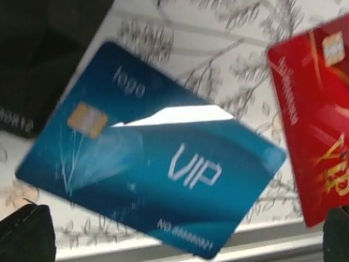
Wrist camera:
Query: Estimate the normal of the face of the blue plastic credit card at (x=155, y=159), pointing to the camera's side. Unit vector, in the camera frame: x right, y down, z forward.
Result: [0.30, 0.39, -0.87]
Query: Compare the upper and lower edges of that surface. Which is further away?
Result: lower
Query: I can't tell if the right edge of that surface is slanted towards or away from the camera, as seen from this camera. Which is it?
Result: away
